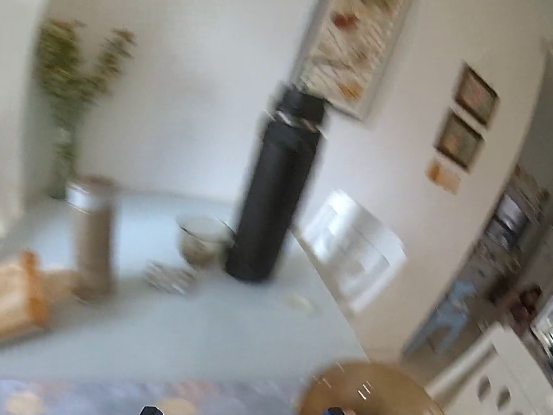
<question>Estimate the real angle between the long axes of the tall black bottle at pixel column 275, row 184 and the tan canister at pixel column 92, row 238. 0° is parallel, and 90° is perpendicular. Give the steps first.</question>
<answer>Ends: upper column 306, row 88; lower column 244, row 282
Axis, lower to upper (right, down, forward): x=0.30, y=-0.92, z=-0.26
Other ends: upper column 93, row 176; lower column 95, row 300
Other axis, lower to upper: x=0.30, y=-0.91, z=-0.31
Result: 3 degrees.</answer>
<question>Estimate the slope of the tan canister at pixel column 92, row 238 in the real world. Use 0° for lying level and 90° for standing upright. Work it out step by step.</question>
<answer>Ends: lower column 95, row 300; upper column 93, row 176
Axis, upper to lower (right, down, forward): x=-0.30, y=0.91, z=0.31
Up: x=0.31, y=-0.91, z=-0.29
Result: 89 degrees.</answer>
